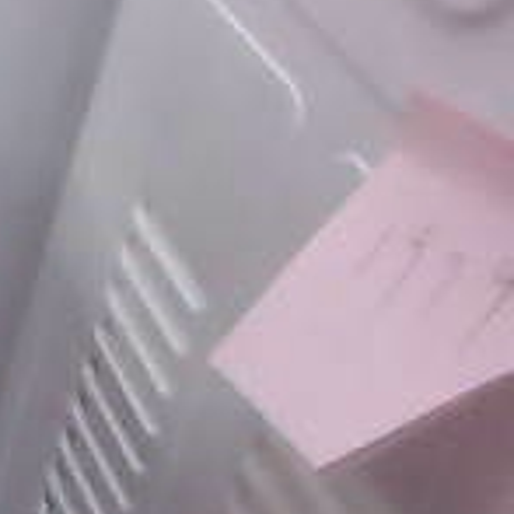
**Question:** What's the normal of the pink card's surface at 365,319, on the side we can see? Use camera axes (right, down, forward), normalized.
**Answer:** (-0.62, -0.41, -0.67)

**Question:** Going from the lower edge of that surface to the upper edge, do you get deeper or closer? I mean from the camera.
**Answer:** Deeper

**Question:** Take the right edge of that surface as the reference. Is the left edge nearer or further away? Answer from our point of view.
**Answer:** Further away

